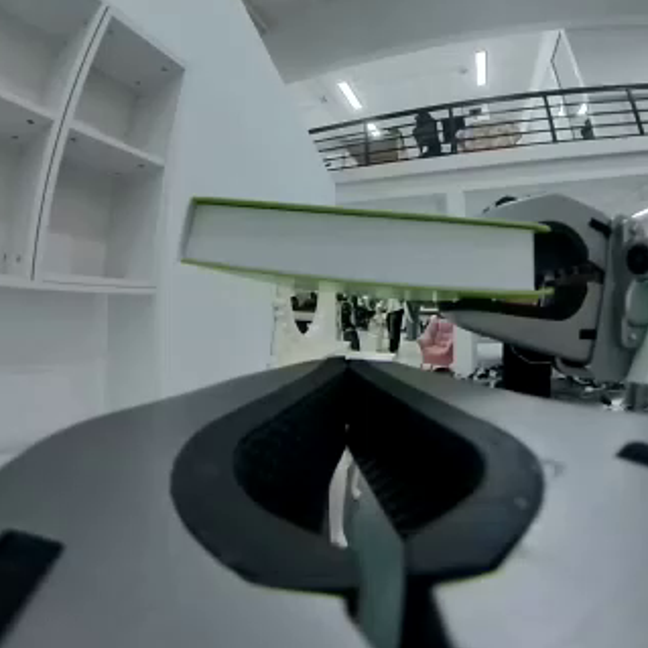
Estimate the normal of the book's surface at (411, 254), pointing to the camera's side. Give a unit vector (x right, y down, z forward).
[-0.07, 0.08, -0.99]
